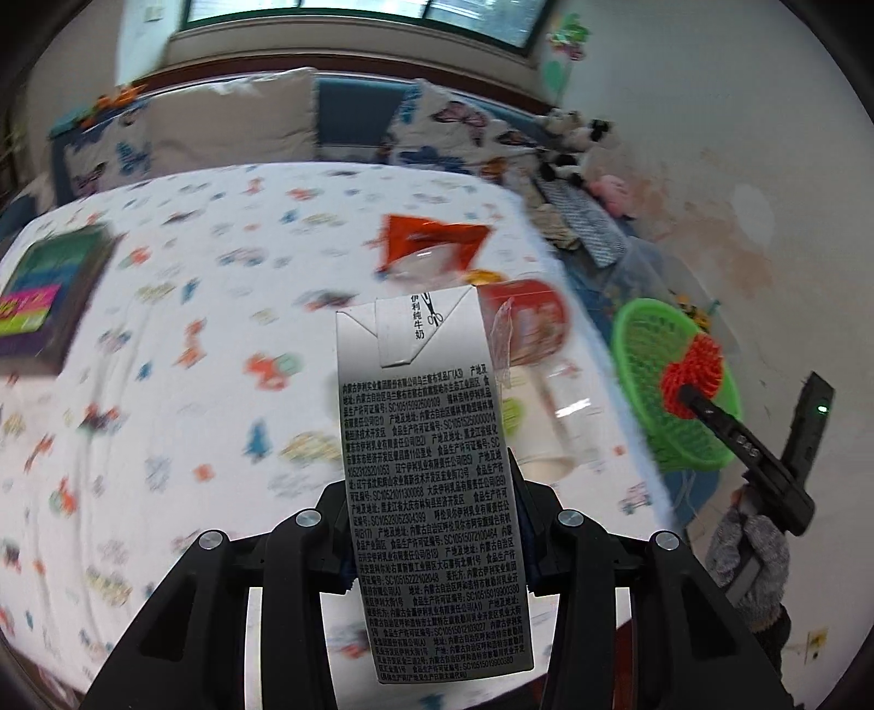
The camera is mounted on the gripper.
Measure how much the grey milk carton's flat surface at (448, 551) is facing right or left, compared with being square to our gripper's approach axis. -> 4 degrees left
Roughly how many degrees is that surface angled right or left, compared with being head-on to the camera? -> 1 degree left
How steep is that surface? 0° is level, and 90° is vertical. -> 24 degrees
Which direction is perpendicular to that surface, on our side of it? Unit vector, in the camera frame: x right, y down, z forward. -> x=-0.05, y=-0.36, z=-0.93
